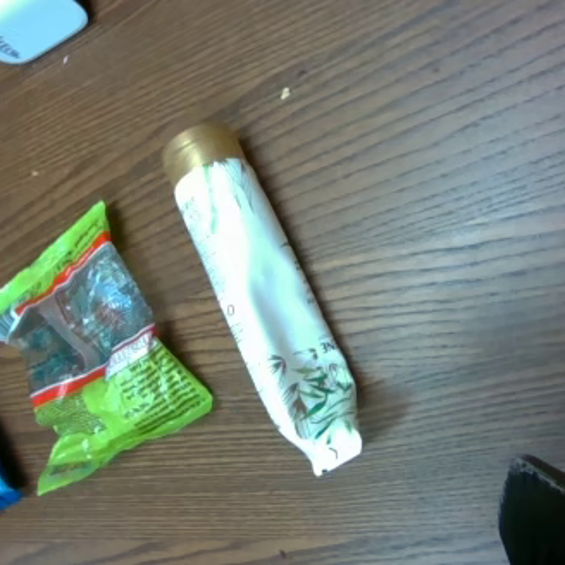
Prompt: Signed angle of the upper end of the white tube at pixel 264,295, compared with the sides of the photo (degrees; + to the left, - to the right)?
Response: 23

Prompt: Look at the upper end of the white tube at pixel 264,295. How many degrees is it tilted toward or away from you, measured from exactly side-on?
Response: 8 deg away

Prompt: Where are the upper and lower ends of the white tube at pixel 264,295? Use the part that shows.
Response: 193,127 and 337,467

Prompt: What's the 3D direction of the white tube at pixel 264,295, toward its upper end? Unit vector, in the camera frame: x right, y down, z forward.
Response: [-0.39, -0.91, 0.13]

